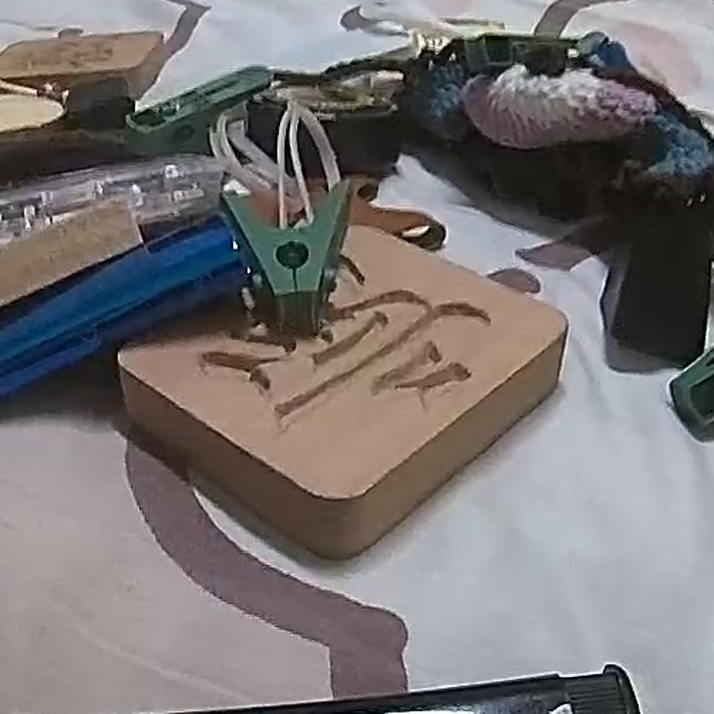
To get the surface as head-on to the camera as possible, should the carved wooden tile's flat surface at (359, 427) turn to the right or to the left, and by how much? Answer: Turn it left by 2 deg
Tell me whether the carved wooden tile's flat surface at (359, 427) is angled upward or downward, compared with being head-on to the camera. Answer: Up
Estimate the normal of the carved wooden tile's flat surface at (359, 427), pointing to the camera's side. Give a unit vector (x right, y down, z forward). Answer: x=0.02, y=-0.81, z=-0.59
